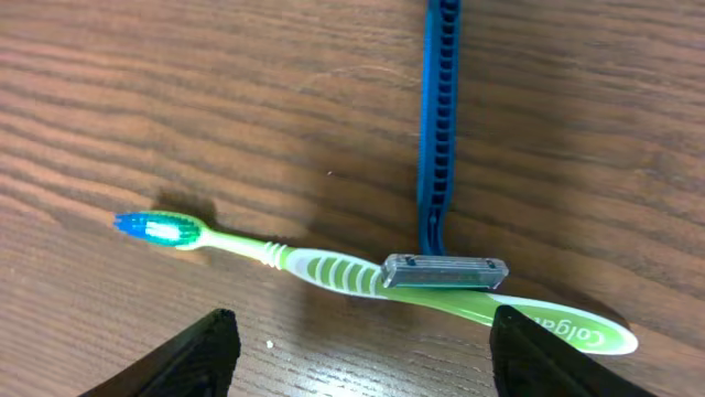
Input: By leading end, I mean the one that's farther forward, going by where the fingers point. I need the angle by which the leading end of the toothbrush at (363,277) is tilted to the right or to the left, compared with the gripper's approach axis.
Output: 75° to the left
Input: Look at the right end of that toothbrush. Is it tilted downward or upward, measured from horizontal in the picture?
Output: downward
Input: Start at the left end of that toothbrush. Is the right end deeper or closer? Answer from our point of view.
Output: closer
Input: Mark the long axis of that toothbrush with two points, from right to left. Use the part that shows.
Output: (637,343) and (115,216)
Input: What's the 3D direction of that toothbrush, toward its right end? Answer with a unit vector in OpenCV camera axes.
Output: x=0.96, y=0.19, z=-0.21
